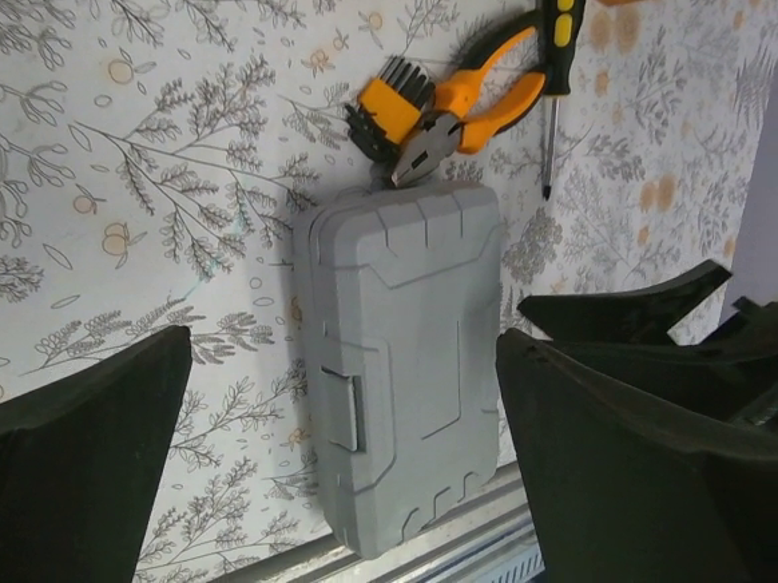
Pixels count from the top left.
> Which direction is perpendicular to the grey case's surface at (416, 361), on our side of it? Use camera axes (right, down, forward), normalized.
(0.65, 0.22, -0.72)
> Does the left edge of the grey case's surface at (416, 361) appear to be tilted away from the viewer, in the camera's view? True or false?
false
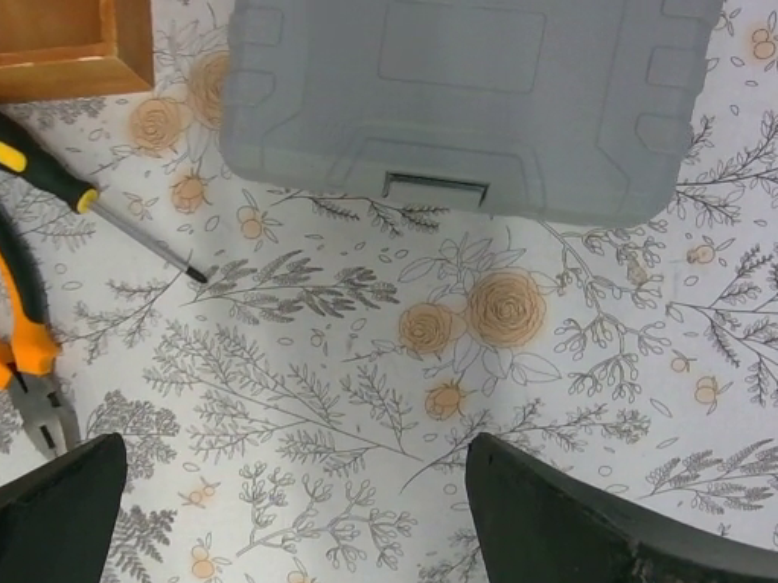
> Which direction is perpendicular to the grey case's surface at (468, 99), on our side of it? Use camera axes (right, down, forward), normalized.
(0.03, 0.02, -1.00)
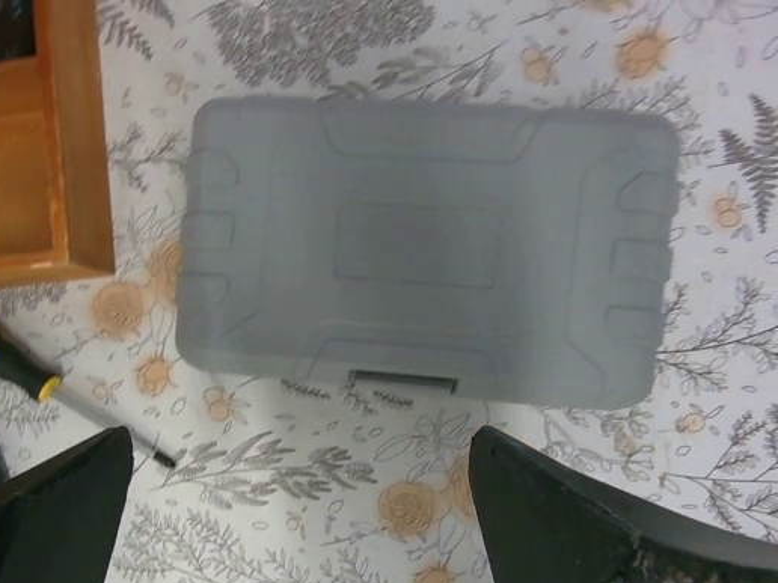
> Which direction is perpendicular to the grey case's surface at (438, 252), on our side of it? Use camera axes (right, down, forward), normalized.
(0.02, -0.09, -1.00)
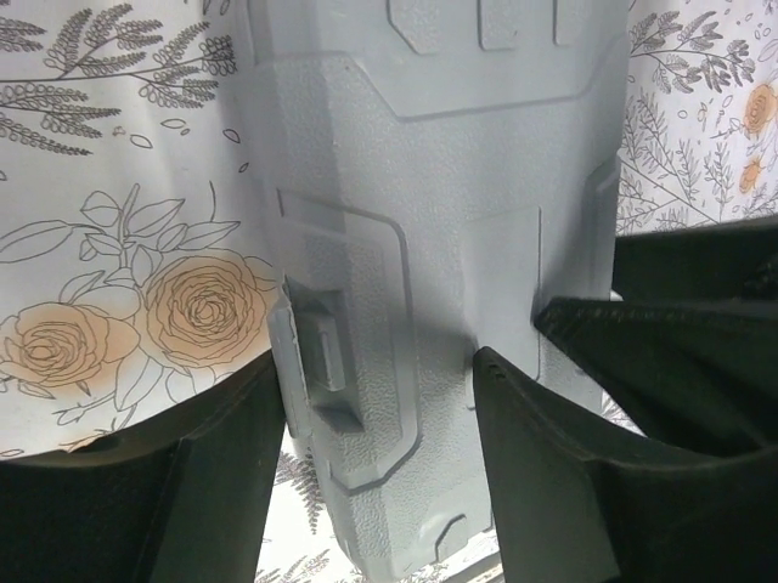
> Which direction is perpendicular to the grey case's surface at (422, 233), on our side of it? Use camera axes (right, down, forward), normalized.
(0.48, 0.29, -0.83)
